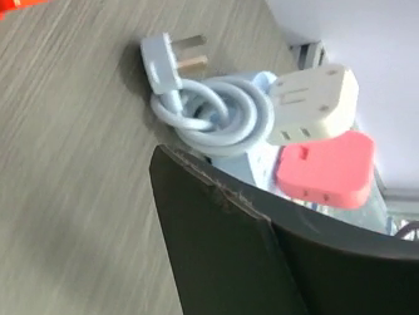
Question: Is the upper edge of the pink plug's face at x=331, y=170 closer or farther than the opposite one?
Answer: Farther

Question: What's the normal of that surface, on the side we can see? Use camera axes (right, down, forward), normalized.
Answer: (-0.14, -0.70, -0.70)

